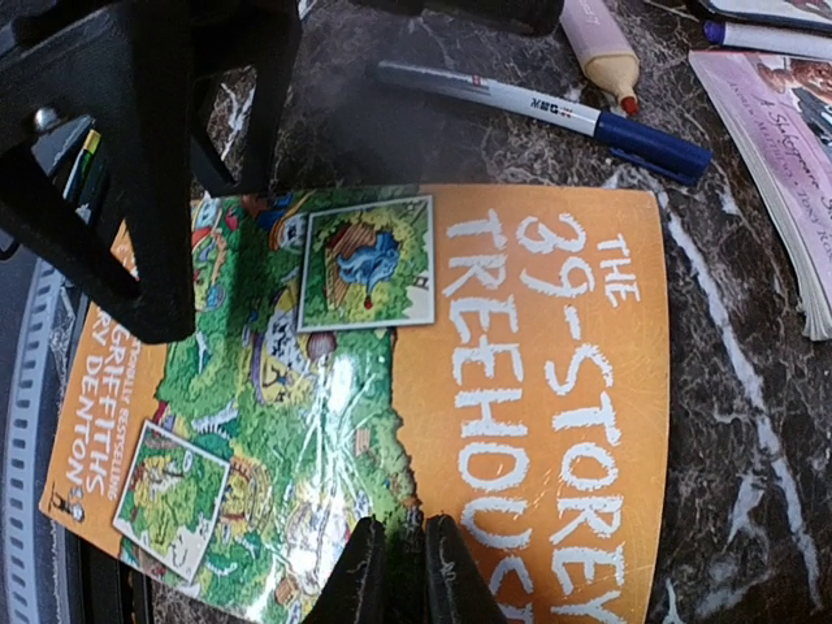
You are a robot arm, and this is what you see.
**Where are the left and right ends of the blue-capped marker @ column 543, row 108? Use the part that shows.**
column 373, row 68 and column 707, row 171

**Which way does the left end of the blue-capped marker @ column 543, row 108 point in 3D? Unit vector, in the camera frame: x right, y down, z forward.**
(-0.83, -0.42, 0.36)

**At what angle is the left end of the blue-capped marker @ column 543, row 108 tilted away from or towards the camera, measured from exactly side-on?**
Away from the camera by 18 deg

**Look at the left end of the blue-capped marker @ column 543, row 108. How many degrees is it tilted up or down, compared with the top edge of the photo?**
Up by 17 deg

